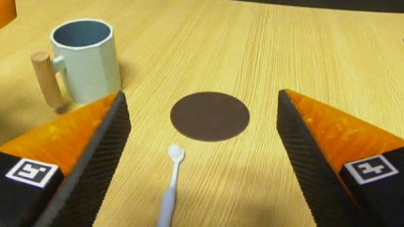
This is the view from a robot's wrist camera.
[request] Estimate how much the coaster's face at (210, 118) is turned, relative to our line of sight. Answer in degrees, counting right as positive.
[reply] 2
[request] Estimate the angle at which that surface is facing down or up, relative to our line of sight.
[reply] 39 degrees up
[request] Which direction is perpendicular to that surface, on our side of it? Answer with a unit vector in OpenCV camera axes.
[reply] [0.01, -0.64, -0.77]
